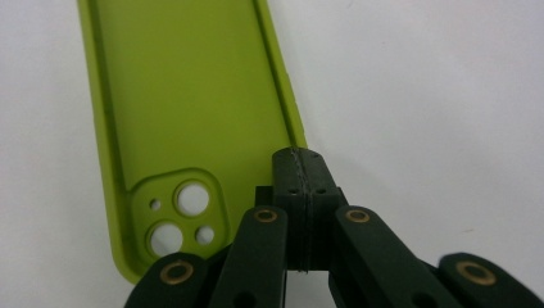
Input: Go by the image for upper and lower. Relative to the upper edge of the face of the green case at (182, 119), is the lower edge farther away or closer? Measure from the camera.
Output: closer
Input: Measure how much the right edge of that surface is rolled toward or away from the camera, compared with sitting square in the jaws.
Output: 4 degrees away
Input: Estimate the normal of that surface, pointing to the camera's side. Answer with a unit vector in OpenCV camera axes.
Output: (0.07, -0.18, -0.98)
